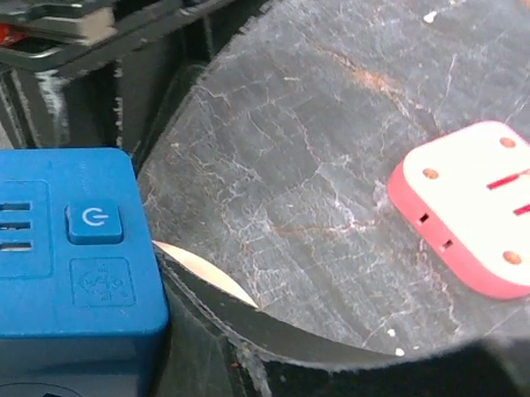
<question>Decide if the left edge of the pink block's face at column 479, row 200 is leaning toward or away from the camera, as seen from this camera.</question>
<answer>toward</answer>
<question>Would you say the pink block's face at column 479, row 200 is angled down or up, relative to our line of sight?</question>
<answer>up</answer>
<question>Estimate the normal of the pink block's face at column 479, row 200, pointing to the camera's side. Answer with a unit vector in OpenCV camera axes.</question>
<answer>x=0.23, y=-0.49, z=-0.84</answer>
